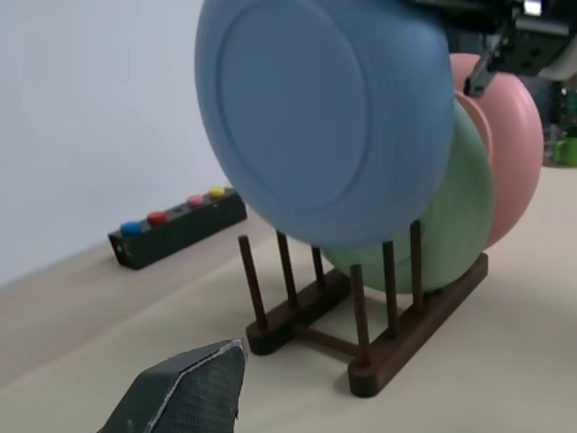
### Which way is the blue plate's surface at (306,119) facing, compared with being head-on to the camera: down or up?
Down.

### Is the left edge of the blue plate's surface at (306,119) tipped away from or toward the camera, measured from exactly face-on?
Away from the camera.

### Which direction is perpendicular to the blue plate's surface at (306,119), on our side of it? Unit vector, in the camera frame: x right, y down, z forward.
x=-0.62, y=0.39, z=-0.68

